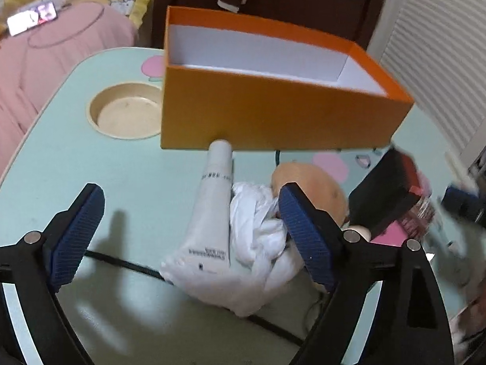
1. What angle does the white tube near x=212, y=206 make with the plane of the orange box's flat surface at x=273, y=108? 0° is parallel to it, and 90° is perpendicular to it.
73 deg
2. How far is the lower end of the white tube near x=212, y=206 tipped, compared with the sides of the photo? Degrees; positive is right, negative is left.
-8
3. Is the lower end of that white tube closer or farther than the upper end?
Closer
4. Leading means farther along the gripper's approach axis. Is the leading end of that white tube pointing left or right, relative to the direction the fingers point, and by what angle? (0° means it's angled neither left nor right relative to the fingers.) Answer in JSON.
{"direction": "right", "degrees": 11}
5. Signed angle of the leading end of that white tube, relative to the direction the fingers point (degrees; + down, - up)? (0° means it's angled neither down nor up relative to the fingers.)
-17
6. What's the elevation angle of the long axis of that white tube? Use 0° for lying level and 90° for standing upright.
6 deg
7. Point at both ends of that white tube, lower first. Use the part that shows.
x=202, y=271 and x=221, y=140
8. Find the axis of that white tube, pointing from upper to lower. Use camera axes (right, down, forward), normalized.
[-0.01, 0.73, -0.69]
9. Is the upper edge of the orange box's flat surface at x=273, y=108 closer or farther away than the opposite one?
Closer
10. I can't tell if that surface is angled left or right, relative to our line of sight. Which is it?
Right
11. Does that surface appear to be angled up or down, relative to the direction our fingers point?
Down
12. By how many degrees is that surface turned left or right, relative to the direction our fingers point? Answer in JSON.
{"direction": "right", "degrees": 4}
